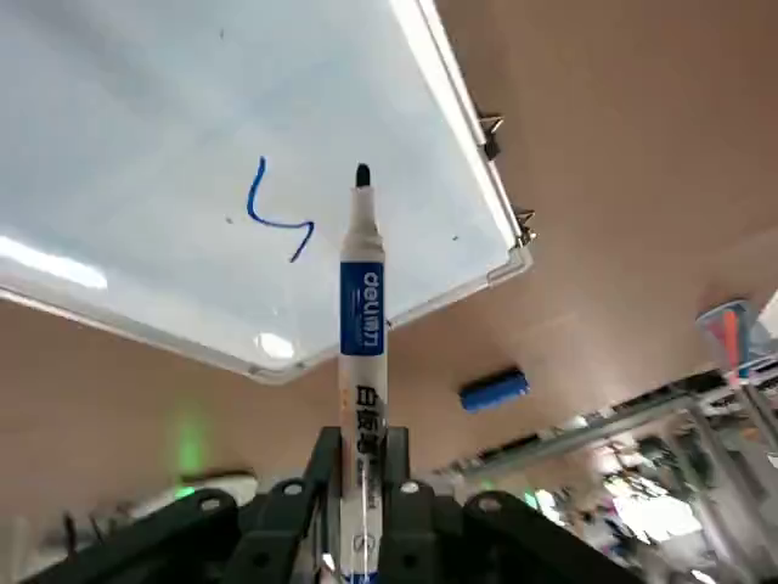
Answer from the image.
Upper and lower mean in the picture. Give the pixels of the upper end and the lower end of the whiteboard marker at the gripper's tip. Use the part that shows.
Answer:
<361, 164> and <363, 582>
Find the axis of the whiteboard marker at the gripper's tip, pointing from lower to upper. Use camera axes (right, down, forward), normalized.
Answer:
[-0.01, -1.00, 0.06]
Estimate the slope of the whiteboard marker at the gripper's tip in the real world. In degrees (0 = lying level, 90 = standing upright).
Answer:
60 deg
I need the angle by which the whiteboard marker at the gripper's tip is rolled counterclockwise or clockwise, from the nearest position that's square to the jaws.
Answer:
0 deg
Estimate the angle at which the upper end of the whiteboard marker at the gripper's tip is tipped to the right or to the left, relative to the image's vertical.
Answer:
0 deg
